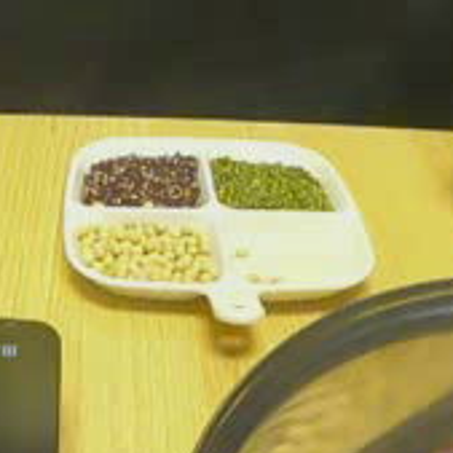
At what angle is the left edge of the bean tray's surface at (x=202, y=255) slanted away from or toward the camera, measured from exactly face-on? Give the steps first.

Normal (right, down, forward): (0.11, -0.83, -0.54)
Result: 9° toward

